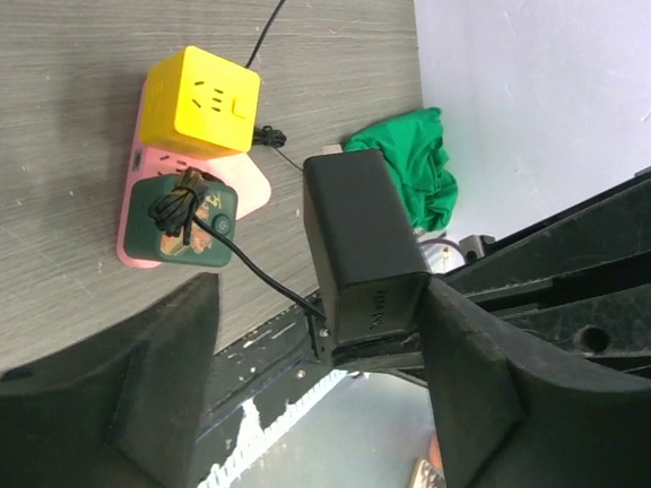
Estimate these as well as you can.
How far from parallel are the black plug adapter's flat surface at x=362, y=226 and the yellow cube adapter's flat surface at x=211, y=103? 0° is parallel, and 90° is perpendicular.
53°
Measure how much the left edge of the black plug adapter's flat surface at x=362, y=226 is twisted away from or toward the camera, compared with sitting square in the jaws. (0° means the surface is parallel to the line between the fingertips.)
0°
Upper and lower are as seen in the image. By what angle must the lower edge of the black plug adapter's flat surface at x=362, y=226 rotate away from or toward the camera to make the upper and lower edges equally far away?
turn it 36° away from the camera
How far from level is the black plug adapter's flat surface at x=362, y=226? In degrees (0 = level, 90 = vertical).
63°
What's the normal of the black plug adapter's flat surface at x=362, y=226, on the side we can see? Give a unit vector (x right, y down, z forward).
(0.00, -0.55, -0.83)
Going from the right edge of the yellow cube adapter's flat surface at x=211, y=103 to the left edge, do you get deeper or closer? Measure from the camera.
closer
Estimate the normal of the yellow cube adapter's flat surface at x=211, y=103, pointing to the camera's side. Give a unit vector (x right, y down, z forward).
(0.67, 0.03, -0.74)
